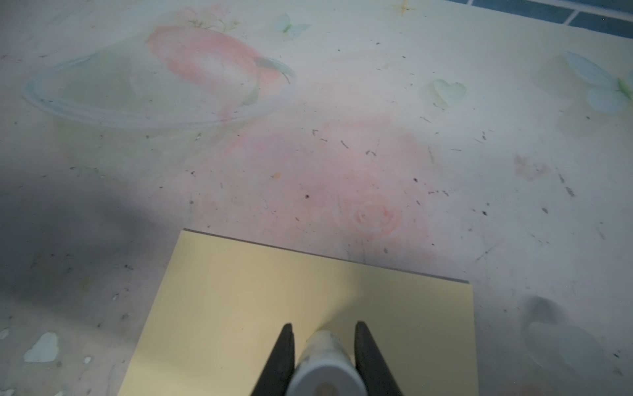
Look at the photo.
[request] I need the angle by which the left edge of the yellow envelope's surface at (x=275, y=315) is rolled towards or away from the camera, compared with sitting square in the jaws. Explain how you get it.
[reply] Normal (right, down, forward): [-0.01, -0.41, -0.91]
Line between the fingertips: [1.00, 0.00, -0.01]
Result: 0°
